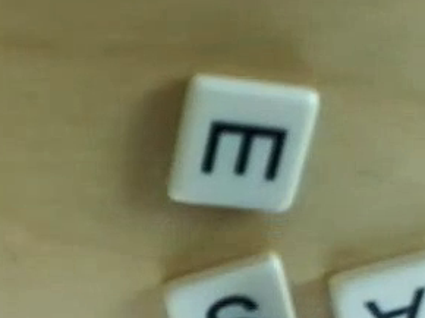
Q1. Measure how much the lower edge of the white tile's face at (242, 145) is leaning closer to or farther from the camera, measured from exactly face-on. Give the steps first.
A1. Normal (right, down, forward): (0.18, 0.39, -0.90)
Result: farther by 23 degrees

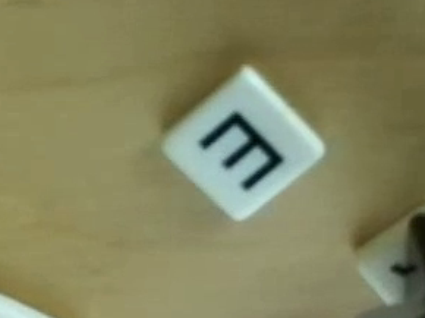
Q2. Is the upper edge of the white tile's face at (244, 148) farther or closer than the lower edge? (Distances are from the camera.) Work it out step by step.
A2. Normal (right, down, forward): (-0.06, 0.42, -0.90)
Result: closer

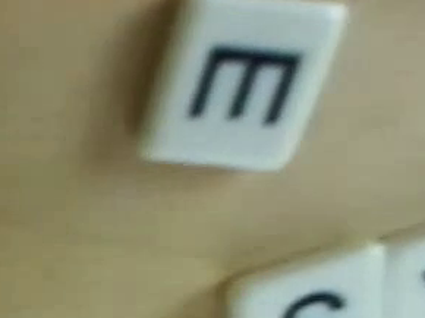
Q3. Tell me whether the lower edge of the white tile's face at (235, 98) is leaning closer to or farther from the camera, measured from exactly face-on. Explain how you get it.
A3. Normal (right, down, forward): (0.41, 0.30, -0.86)
Result: farther

